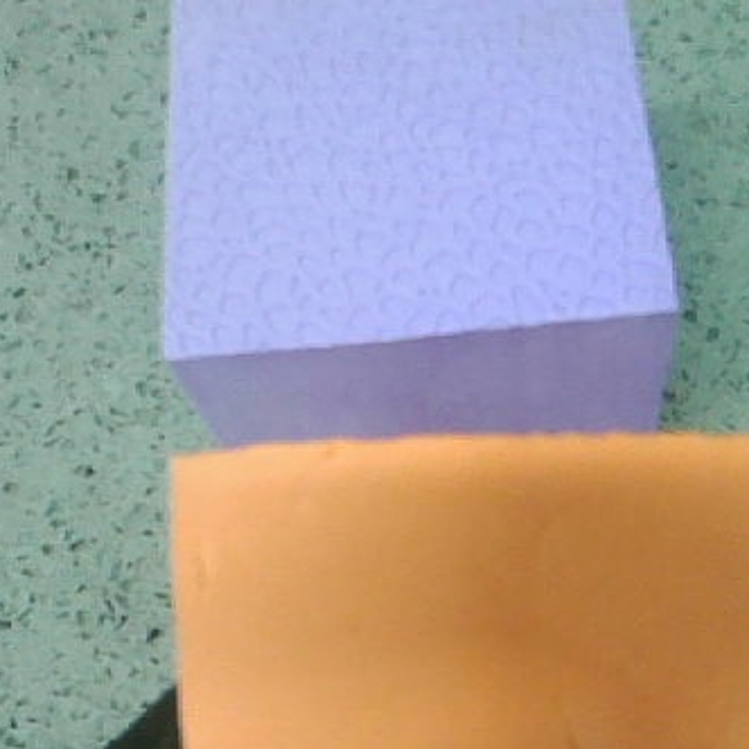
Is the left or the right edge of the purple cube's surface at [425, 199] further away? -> Left.
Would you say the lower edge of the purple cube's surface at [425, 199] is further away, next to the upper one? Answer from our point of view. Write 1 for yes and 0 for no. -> 0
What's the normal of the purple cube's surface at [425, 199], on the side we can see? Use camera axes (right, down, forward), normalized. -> x=-0.16, y=-0.49, z=-0.86
